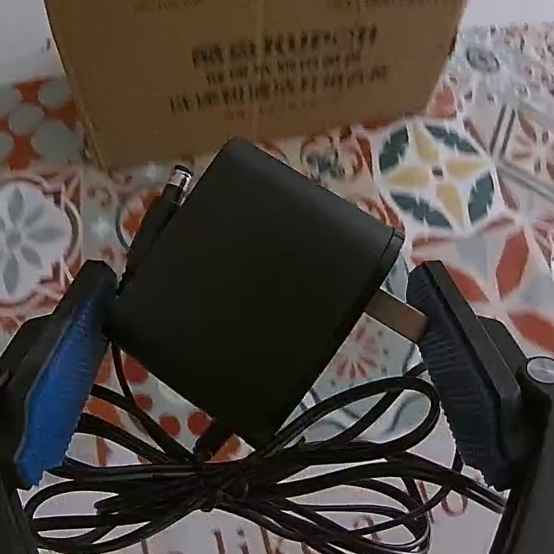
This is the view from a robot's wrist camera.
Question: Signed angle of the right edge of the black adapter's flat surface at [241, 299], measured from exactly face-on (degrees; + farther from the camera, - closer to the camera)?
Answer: -7

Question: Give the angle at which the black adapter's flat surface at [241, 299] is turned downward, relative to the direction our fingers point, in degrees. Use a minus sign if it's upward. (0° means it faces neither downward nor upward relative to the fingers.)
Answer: -30

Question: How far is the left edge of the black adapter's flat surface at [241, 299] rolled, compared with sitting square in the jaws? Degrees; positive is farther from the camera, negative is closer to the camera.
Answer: 6

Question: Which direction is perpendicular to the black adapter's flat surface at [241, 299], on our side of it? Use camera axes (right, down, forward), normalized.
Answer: x=-0.06, y=0.02, z=-1.00

